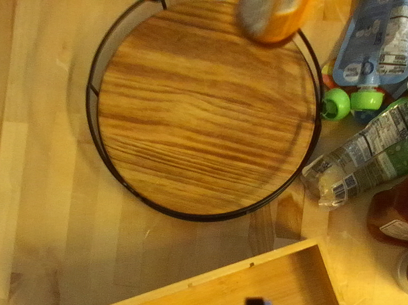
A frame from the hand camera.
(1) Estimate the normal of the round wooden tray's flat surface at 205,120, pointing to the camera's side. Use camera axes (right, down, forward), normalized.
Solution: x=-0.03, y=-0.25, z=-0.97
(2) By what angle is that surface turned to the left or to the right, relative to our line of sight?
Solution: Left by 2°
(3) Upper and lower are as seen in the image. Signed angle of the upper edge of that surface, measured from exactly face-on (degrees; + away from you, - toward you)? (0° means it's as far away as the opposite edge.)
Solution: 17
